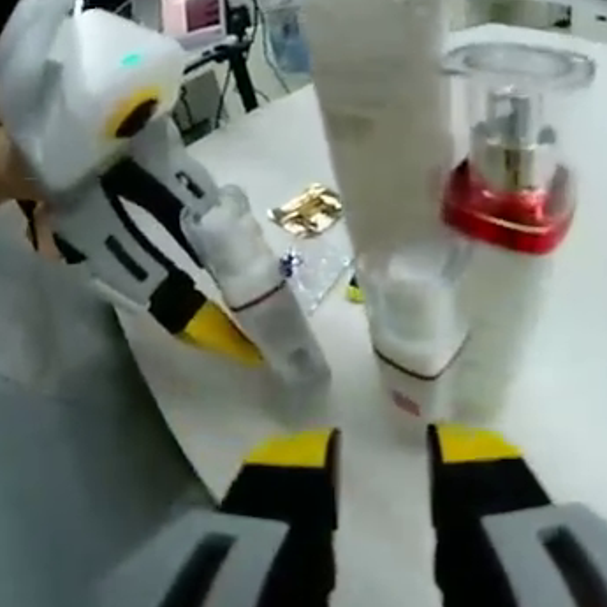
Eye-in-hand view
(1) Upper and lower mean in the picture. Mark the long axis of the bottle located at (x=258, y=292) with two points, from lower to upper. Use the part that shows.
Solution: (x=315, y=387) and (x=208, y=194)
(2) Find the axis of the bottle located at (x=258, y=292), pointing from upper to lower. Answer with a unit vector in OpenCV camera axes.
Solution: [0.31, 0.66, 0.68]
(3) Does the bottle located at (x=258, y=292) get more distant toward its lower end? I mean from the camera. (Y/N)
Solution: Y
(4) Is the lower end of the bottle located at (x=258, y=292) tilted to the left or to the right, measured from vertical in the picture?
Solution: Right
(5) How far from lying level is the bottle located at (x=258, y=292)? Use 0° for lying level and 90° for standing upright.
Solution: 86 degrees
